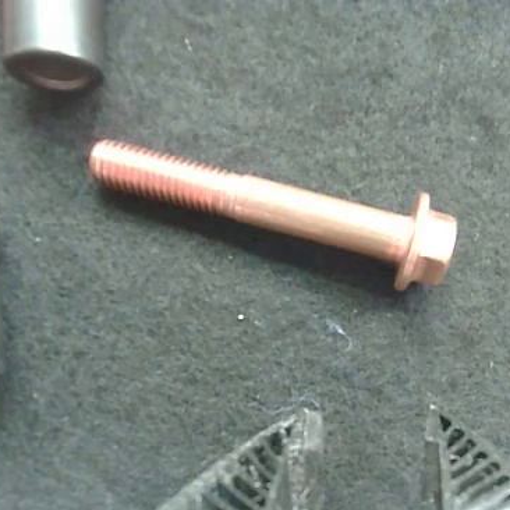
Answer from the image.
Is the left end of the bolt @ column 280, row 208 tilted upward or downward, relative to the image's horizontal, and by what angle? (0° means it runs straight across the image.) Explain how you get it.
Ends: left column 89, row 155; right column 452, row 255
Result: Upward by 15 degrees

